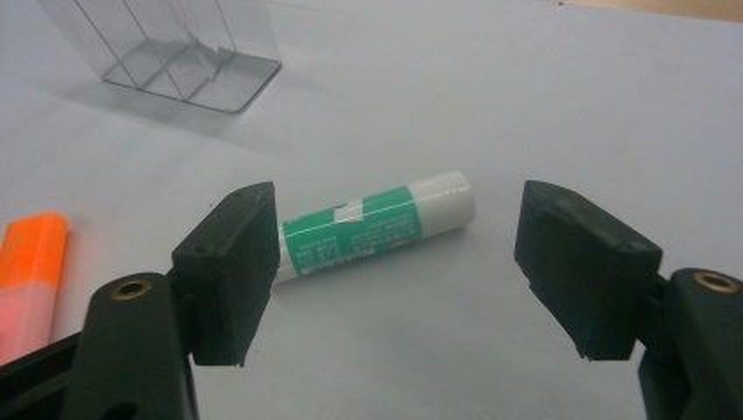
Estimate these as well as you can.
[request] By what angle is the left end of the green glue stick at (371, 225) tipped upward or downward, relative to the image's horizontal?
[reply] Down by 17°
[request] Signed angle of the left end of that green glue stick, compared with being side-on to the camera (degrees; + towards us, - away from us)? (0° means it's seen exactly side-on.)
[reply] 7
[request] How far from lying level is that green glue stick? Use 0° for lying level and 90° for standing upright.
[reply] 1°
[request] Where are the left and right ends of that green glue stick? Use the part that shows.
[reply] (268, 257) and (473, 194)
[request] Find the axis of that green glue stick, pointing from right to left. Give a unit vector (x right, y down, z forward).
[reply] (-0.95, 0.29, -0.12)
